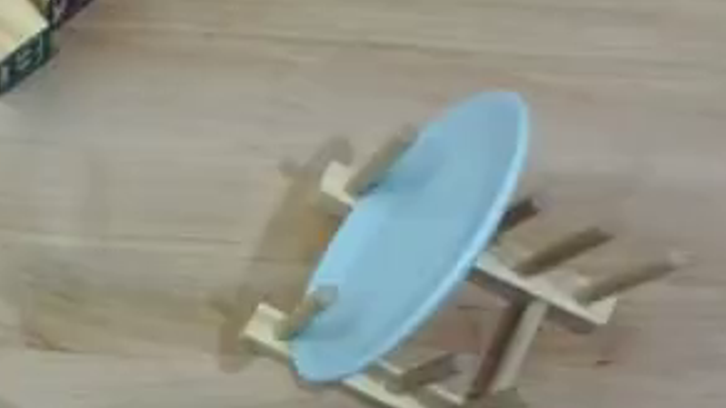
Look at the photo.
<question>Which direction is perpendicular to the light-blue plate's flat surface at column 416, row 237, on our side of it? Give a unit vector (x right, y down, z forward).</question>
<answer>(-0.80, -0.51, -0.30)</answer>
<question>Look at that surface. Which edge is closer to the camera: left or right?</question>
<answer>right</answer>
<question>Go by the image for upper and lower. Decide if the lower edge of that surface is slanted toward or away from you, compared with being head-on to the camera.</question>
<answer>toward</answer>
